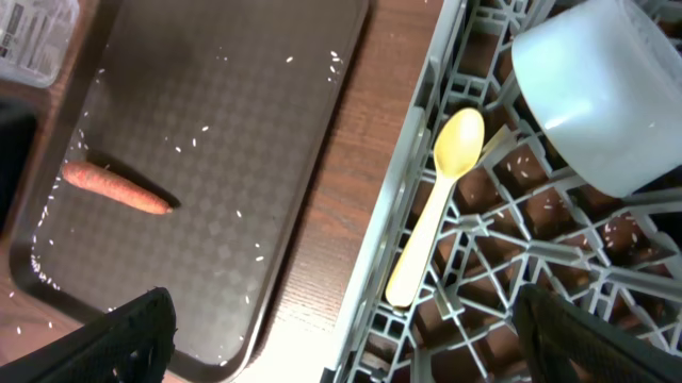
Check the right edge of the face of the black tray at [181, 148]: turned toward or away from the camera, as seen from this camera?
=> toward the camera
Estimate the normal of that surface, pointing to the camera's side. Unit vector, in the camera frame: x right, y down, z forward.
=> x=-0.22, y=-0.10, z=-0.97
